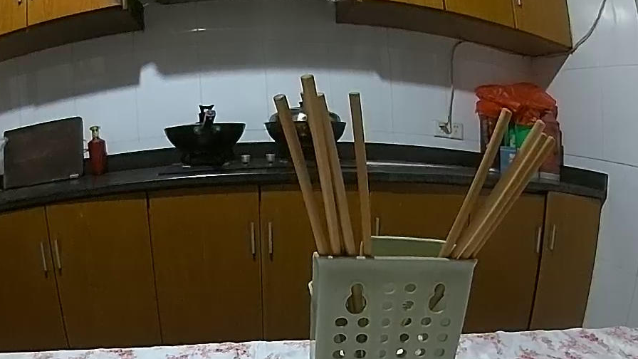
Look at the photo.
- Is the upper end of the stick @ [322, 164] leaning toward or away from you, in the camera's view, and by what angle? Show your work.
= Ends: upper [303, 75]; lower [336, 254]
Axis, lower to upper (right, down, forward): [-0.14, -0.84, -0.53]
Result: Toward me by 31°
